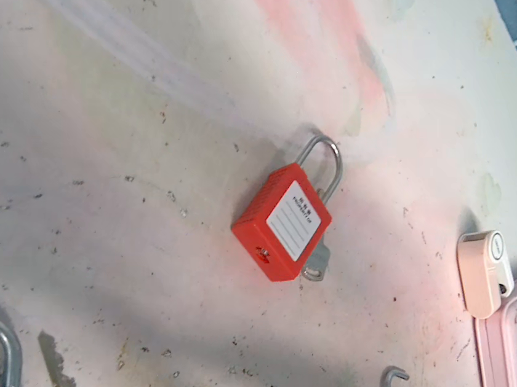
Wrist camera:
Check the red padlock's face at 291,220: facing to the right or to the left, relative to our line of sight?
Right
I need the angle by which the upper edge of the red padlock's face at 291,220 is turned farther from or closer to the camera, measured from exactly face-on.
Farther by 11 degrees
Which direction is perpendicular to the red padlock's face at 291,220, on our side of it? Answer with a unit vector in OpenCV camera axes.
(0.61, -0.20, -0.77)
